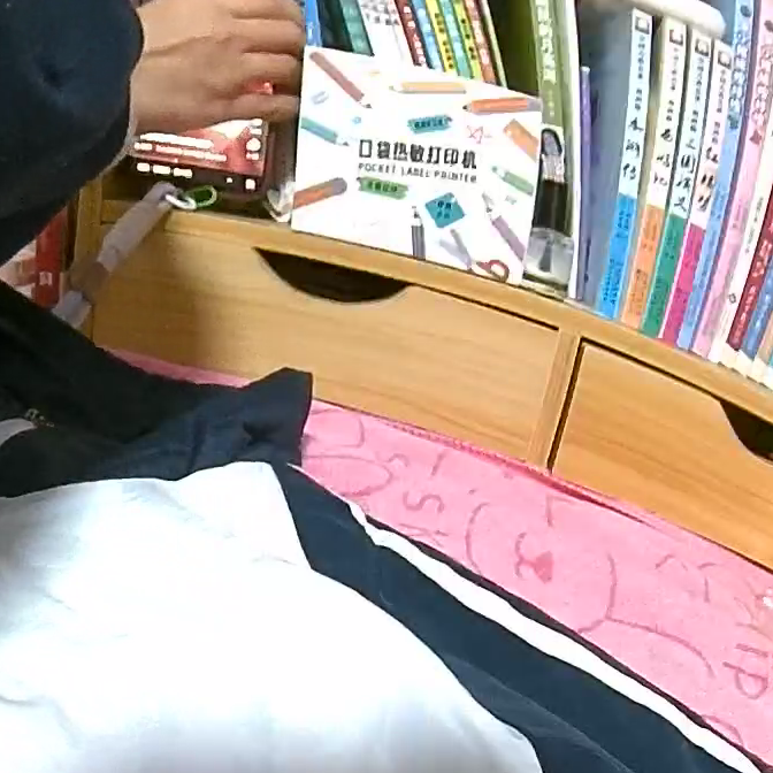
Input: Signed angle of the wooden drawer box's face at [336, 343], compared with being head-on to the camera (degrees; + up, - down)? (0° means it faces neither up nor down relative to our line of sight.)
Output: -6
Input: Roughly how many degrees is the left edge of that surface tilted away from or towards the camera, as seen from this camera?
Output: 3° away
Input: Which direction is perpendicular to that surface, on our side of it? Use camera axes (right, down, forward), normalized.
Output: (0.00, 0.15, -0.99)
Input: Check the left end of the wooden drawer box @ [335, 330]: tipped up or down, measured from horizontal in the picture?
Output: Up
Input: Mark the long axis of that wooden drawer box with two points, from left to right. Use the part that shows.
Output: [101, 269] and [559, 414]
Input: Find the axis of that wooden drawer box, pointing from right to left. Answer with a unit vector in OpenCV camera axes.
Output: (-0.95, -0.29, -0.05)
